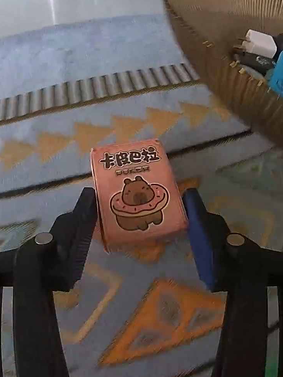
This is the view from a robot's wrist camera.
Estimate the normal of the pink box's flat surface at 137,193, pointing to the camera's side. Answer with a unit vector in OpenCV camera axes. [0.02, -0.40, -0.92]
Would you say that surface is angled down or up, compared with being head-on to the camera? up
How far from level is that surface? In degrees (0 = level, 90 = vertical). 3 degrees
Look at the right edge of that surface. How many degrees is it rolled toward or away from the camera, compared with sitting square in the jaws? toward the camera by 1 degree
